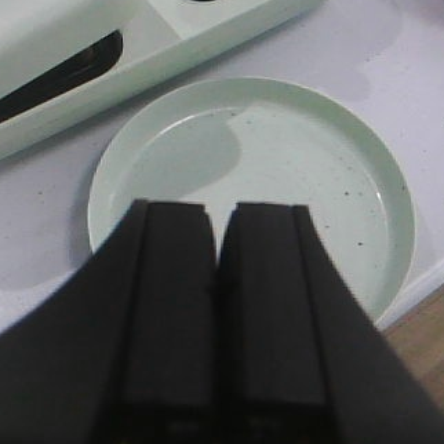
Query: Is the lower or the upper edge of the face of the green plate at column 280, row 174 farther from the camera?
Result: upper
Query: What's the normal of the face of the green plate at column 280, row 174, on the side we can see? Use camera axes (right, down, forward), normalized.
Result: (0.04, -0.47, -0.88)
